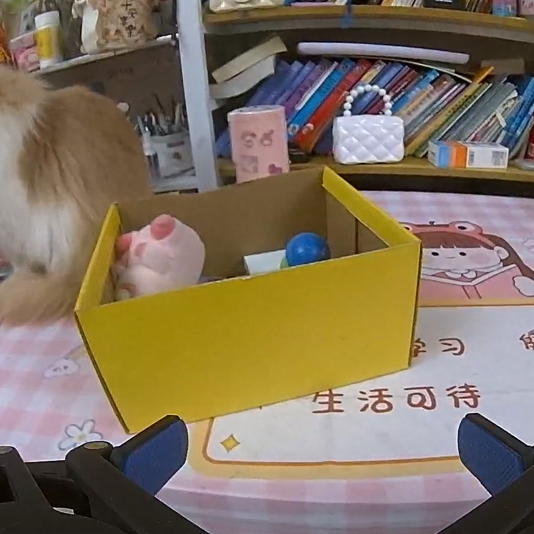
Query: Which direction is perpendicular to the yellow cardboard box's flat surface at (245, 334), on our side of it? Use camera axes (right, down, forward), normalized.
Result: (0.20, 0.45, -0.87)
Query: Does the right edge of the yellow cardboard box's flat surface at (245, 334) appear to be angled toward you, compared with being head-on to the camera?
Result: No
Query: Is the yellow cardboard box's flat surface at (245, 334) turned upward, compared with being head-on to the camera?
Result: No
